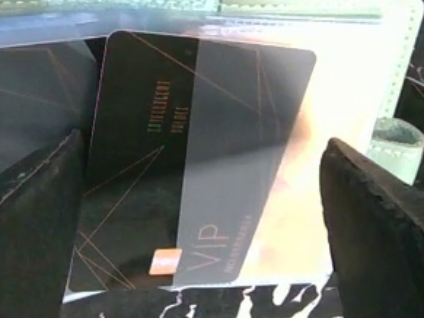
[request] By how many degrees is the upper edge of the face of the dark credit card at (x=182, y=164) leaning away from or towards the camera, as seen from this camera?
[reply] Towards by 38 deg
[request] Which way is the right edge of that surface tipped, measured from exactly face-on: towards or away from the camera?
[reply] Away
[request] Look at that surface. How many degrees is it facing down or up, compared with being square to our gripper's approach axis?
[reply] Up by 20 deg
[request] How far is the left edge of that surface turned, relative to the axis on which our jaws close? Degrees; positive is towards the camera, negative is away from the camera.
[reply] 15
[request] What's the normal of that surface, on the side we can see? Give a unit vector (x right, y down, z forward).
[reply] [0.26, 0.59, -0.76]
